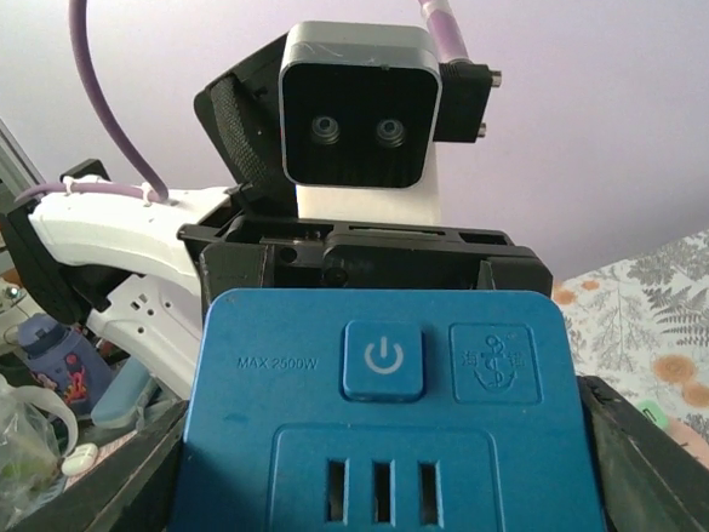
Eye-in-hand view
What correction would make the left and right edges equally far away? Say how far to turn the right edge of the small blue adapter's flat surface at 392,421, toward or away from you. Turn it 4° toward me
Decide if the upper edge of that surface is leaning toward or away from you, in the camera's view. Away
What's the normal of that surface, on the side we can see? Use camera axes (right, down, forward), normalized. x=0.01, y=-0.47, z=-0.88
